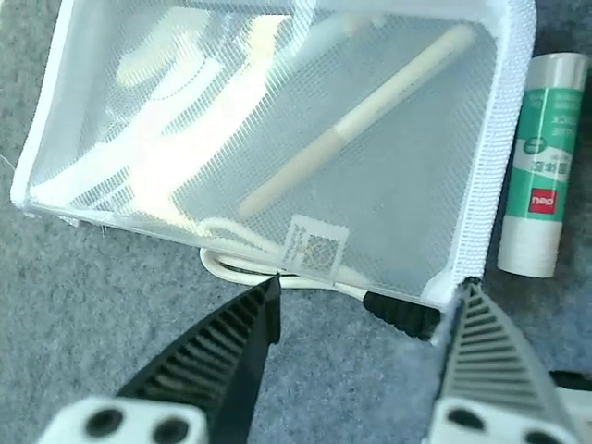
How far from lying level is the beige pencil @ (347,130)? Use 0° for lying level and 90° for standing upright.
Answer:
6 deg
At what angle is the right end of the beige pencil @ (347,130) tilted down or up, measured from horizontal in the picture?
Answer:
39 deg up
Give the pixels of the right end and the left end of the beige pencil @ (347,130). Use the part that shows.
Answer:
(473,29) and (239,215)
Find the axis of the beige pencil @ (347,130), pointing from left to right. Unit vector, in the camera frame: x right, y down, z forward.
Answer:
x=0.77, y=-0.59, z=-0.23
